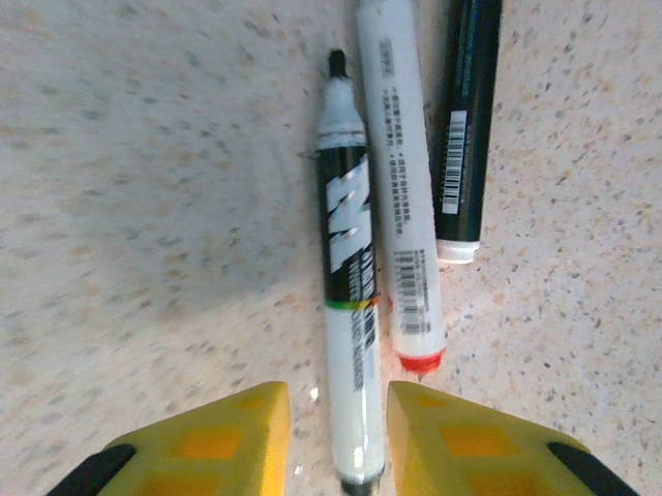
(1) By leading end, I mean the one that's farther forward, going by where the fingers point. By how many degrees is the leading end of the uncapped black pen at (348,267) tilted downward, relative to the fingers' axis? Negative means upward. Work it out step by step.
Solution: Ends: upper (335,48); lower (361,495)
Axis, lower to upper (right, down, forward): (-0.06, -0.99, -0.15)
Fingers: (0.01, -0.43, 0.90)
Result: -73
